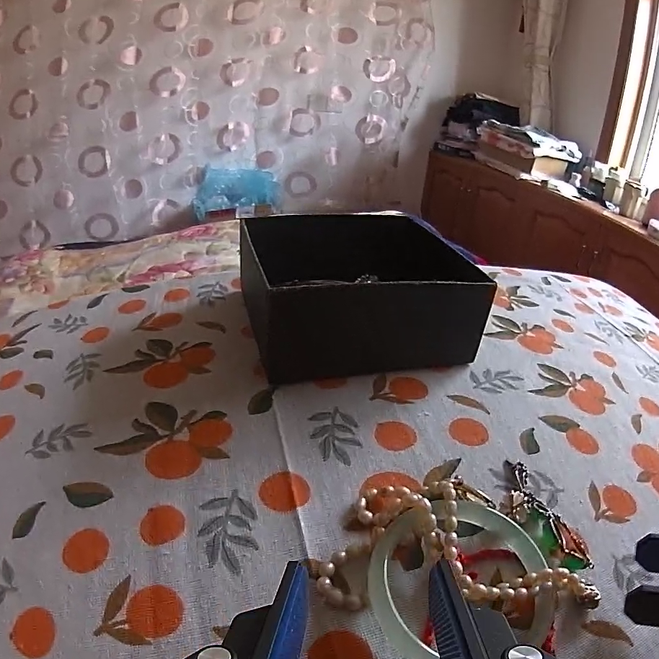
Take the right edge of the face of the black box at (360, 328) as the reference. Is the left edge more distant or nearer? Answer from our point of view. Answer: nearer
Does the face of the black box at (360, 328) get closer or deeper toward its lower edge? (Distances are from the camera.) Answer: deeper
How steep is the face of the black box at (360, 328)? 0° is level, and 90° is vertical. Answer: 89°
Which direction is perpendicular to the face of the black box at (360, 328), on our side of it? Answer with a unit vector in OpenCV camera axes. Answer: x=0.28, y=0.51, z=-0.82
